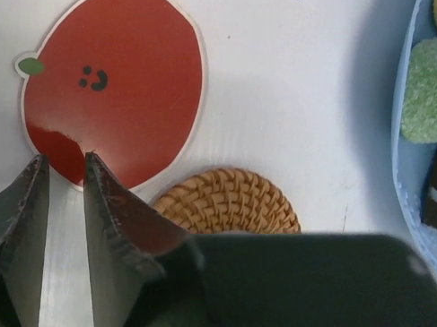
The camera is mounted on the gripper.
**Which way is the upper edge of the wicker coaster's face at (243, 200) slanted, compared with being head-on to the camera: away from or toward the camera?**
Toward.

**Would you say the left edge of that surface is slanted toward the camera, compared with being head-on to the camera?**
Yes.

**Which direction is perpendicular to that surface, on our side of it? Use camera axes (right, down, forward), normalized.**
(0.64, 0.16, -0.75)

